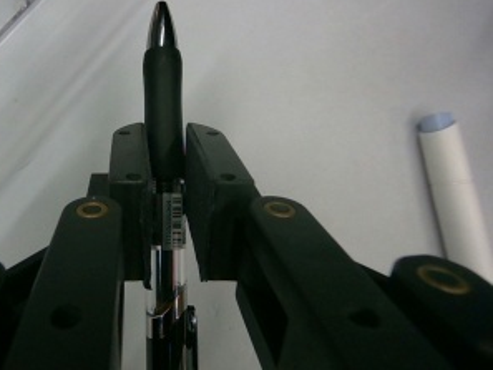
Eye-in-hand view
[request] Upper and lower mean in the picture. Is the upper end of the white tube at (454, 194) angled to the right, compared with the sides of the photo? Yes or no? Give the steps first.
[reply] Ends: upper (433, 114); lower (478, 281)
Result: no
